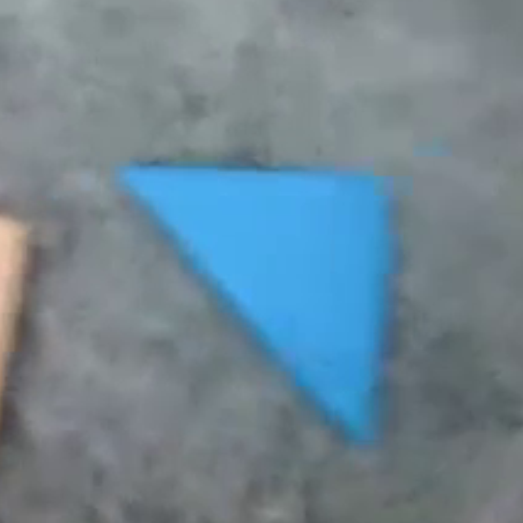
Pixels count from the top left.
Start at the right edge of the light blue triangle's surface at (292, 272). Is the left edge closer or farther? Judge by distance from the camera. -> closer
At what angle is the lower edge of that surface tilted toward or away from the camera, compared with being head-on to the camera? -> toward by 6 deg
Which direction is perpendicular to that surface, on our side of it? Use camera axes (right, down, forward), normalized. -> [0.18, -0.12, -0.98]
